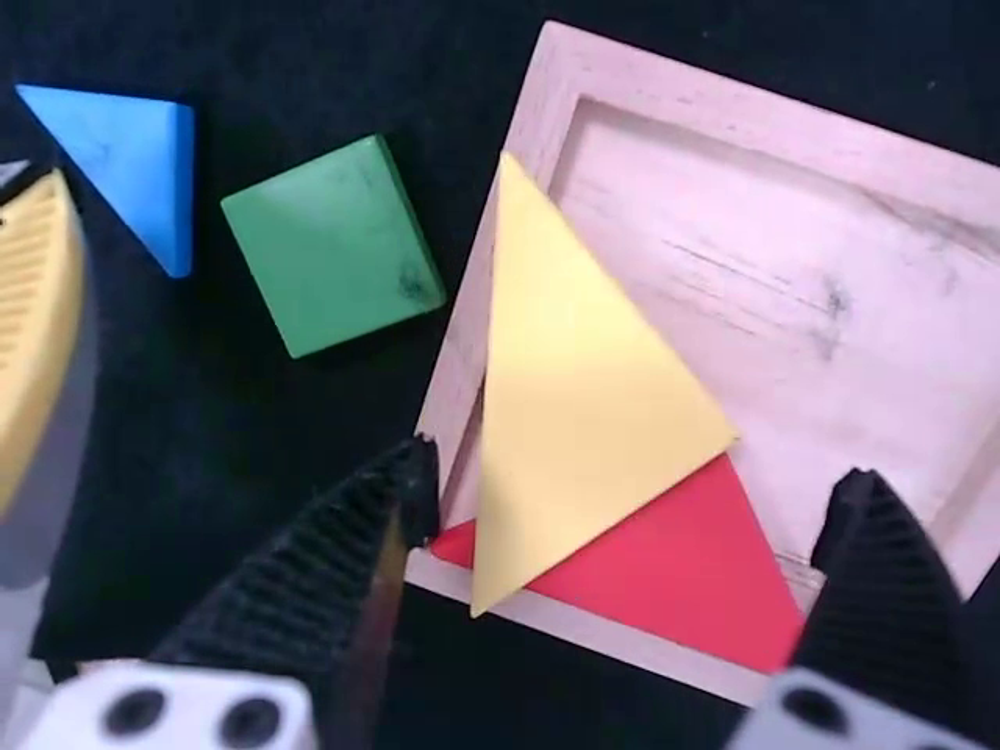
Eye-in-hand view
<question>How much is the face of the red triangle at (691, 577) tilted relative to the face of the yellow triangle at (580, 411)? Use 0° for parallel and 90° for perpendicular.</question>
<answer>4°</answer>
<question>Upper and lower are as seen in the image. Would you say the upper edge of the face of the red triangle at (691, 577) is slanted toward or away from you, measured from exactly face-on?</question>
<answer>toward</answer>
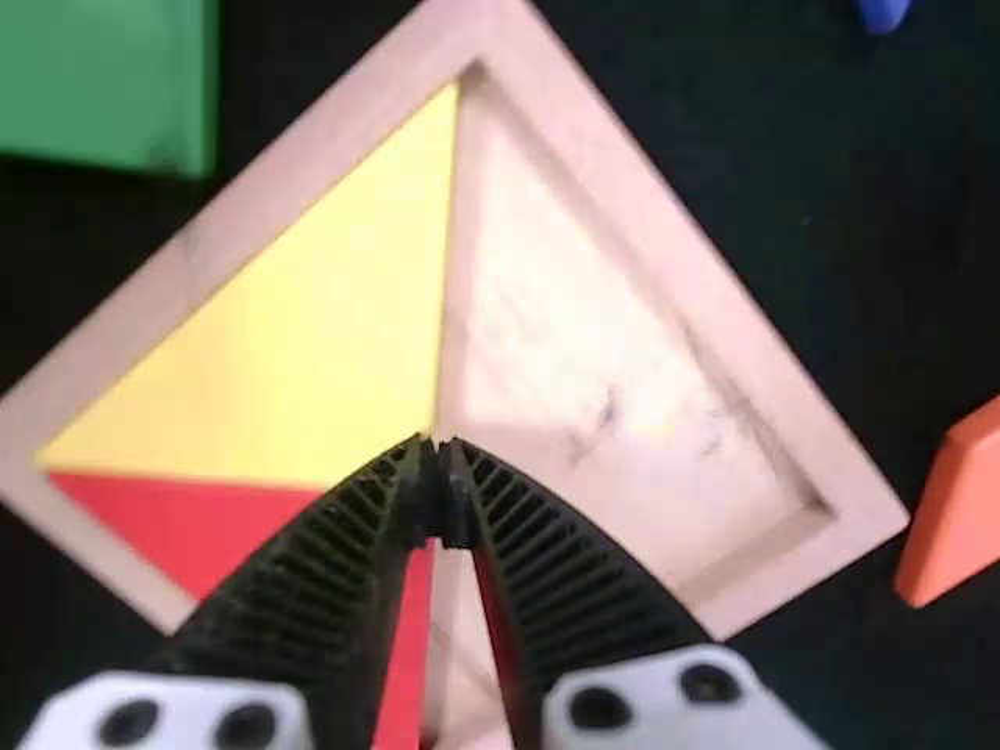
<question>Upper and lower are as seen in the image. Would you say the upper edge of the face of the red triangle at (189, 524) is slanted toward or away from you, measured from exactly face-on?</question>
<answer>toward</answer>
